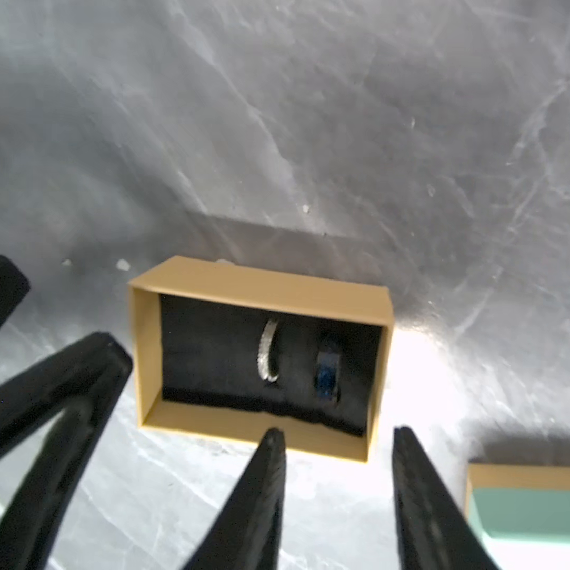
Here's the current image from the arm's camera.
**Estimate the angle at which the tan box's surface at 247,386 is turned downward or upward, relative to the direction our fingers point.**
14 deg upward

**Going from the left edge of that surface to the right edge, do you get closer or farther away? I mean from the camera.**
Closer

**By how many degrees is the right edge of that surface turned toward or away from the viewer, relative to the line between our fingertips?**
4 deg toward the viewer

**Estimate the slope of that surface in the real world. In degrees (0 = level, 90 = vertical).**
4 deg

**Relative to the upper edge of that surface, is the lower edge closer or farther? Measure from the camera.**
Farther

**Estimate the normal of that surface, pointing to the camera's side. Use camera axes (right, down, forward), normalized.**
x=-0.20, y=0.31, z=-0.93

